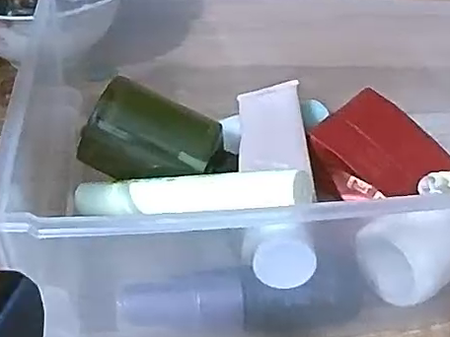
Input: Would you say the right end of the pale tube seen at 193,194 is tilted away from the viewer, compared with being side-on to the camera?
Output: No
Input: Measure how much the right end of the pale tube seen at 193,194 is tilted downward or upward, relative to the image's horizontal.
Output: Upward by 4°
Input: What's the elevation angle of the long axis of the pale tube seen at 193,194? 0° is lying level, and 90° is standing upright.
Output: 27°
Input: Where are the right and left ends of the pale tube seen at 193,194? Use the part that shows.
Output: 313,186 and 74,201
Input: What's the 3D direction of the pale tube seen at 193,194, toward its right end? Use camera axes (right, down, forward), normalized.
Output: (0.84, -0.08, -0.53)
